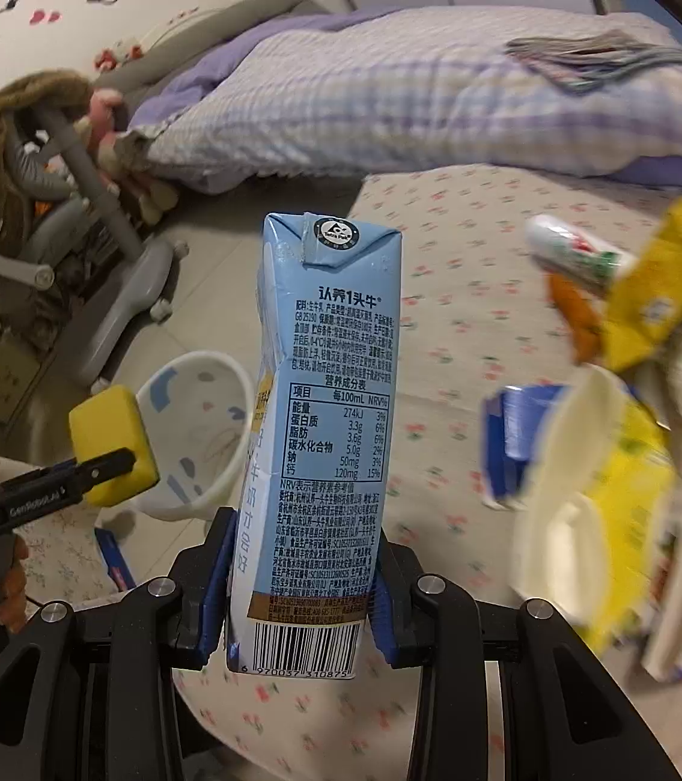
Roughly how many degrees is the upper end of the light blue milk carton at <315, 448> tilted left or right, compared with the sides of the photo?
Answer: 7° right
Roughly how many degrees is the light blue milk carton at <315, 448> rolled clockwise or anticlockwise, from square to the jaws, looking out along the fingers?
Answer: 7° clockwise
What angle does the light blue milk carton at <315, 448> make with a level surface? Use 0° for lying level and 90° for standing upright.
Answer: 21°
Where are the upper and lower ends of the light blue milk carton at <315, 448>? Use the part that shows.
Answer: <339, 215> and <285, 679>
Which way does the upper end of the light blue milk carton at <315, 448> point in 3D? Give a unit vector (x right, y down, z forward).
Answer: [0.11, -0.99, 0.09]
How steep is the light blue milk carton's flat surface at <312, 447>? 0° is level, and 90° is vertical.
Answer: 43°
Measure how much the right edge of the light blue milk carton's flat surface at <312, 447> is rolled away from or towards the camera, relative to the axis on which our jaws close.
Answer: 5° away
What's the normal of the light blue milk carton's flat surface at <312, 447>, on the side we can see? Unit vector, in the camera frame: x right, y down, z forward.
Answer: [0.21, -0.06, -0.97]
